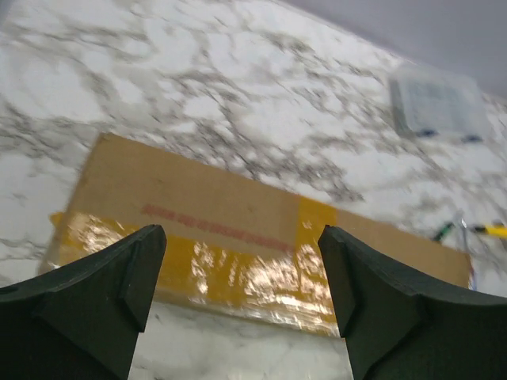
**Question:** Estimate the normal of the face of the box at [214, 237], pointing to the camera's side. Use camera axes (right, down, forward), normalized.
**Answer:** [0.33, -0.25, -0.91]

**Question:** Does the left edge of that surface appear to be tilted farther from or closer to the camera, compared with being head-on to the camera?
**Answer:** Closer.

